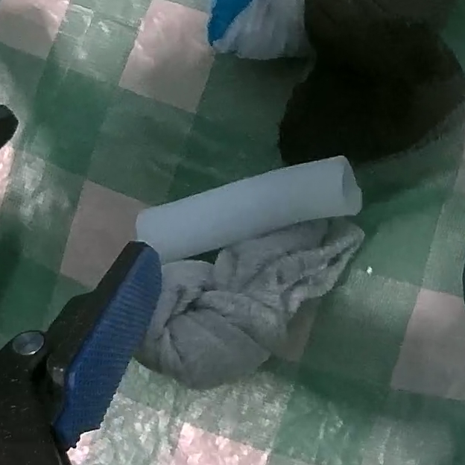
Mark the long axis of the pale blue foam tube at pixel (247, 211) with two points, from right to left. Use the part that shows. (357, 177) and (136, 242)
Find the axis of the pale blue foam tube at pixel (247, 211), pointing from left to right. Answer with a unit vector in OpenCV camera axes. x=0.89, y=-0.26, z=-0.37
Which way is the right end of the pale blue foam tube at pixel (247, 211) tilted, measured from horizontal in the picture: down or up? up
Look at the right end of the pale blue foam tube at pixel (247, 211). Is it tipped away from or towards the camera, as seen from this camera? towards
